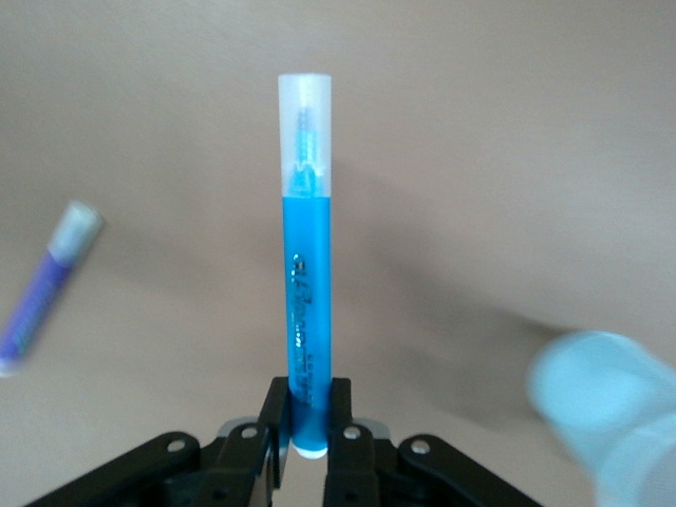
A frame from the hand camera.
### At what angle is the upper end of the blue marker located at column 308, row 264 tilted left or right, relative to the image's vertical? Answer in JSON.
{"direction": "left", "degrees": 1}

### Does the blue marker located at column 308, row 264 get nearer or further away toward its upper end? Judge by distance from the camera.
nearer

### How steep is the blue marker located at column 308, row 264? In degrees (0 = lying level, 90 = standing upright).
1 degree

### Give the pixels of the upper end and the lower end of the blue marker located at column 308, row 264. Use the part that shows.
column 304, row 74 and column 312, row 458

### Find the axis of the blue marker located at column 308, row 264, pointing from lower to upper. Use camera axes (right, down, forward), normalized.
[0.00, -0.97, -0.26]

